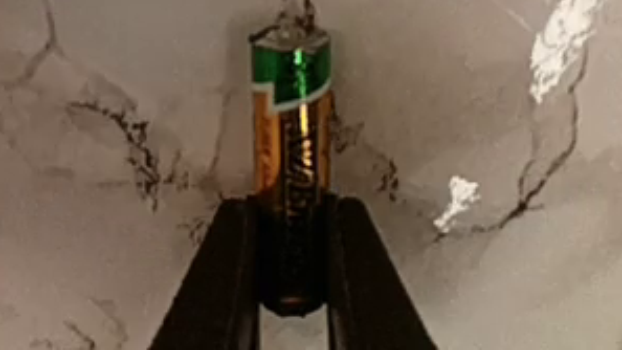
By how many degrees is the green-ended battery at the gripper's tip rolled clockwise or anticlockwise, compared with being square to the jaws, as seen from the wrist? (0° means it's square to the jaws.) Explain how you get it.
Ends: upper (294, 26); lower (291, 315)
Axis, lower to upper (right, down, forward): (0.02, -0.86, -0.50)
Fingers: (-0.02, -0.76, 0.65)
Result: clockwise by 2°

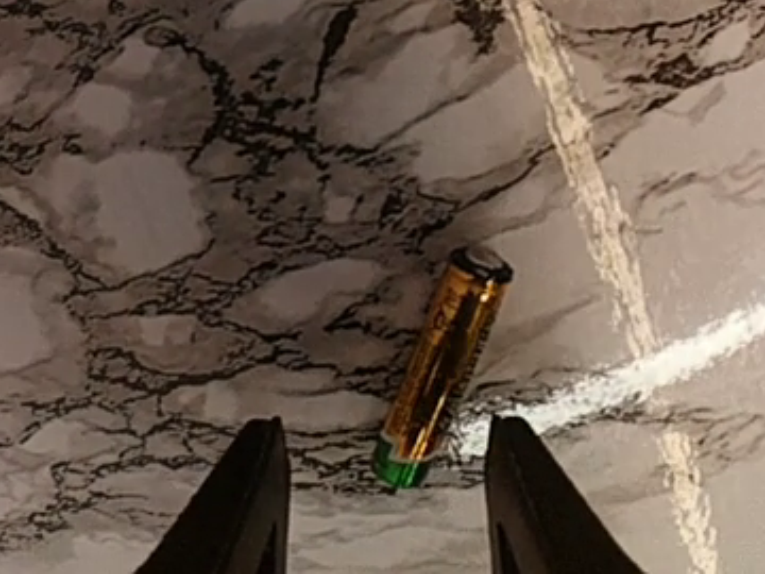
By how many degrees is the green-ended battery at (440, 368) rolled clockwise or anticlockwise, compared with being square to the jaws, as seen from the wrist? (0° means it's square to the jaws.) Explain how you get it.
Ends: upper (485, 248); lower (392, 486)
Axis, lower to upper (right, down, forward): (0.29, -0.87, -0.39)
Fingers: (0.00, -0.65, 0.76)
Result: clockwise by 19°

